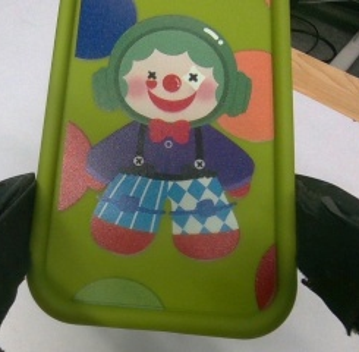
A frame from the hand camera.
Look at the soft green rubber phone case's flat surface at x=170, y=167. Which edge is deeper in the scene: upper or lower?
Upper.
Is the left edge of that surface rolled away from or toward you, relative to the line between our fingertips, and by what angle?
4 degrees away.
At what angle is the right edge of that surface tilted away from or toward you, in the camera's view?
5 degrees away.
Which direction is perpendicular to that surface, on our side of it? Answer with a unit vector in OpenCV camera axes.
[0.11, -0.15, -0.98]
